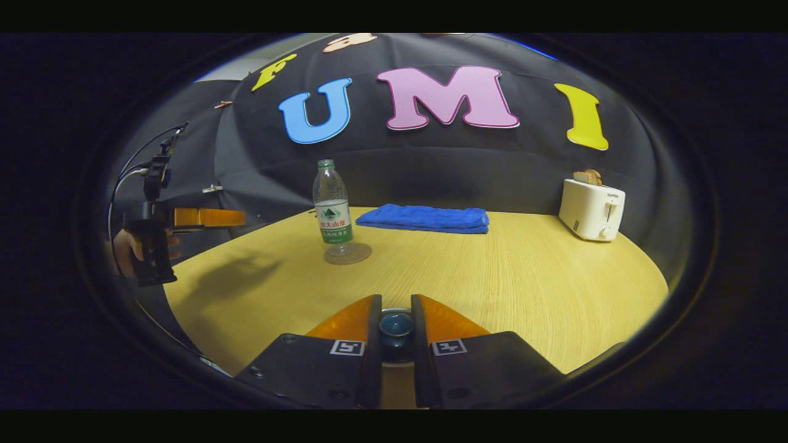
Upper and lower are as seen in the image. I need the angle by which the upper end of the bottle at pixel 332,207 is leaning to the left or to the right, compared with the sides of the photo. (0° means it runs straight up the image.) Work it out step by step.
Ends: upper 324,159; lower 343,255
Result: 11° to the left
